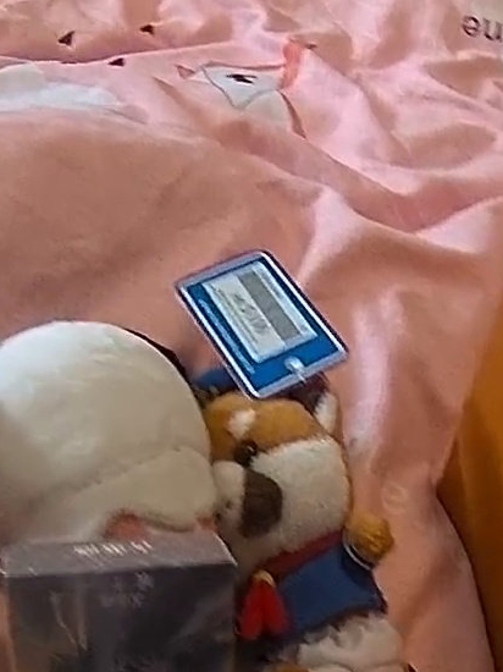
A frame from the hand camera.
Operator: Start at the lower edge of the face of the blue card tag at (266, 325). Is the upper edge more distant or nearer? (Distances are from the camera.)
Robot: More distant.
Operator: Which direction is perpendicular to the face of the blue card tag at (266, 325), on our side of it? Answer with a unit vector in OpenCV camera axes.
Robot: [-0.05, -0.61, -0.79]
